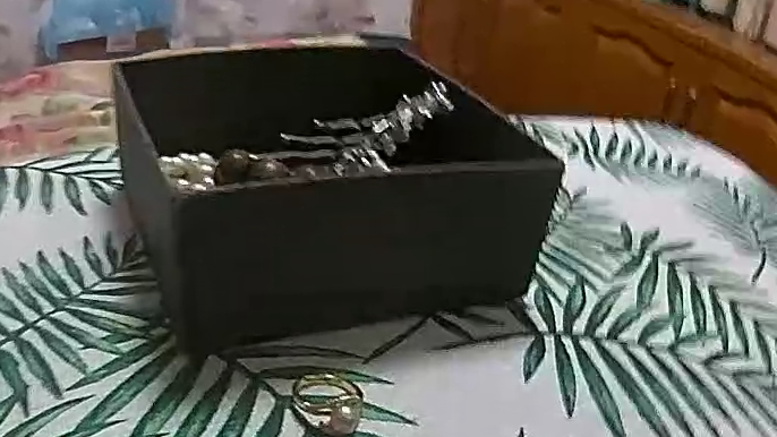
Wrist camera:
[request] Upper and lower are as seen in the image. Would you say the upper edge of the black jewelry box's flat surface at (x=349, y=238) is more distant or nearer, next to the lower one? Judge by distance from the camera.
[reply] Nearer.
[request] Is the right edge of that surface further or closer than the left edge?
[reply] Further.
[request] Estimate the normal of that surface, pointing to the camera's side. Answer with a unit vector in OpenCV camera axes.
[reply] (0.43, 0.52, -0.74)
